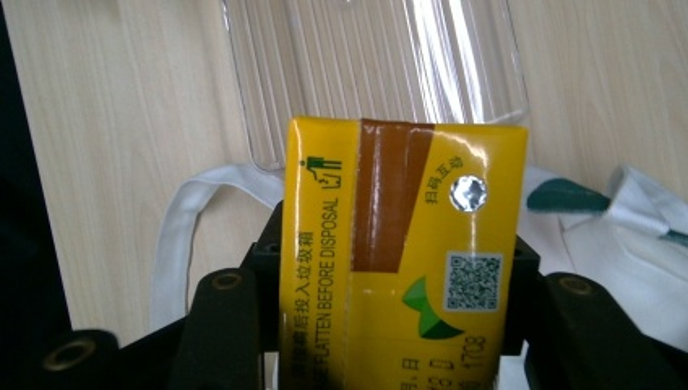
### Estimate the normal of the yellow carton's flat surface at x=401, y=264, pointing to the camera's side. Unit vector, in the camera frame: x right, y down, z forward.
x=-0.02, y=0.11, z=-0.99

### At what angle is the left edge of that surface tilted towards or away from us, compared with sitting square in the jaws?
Away by 1°.

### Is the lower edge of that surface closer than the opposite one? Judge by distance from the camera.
No.

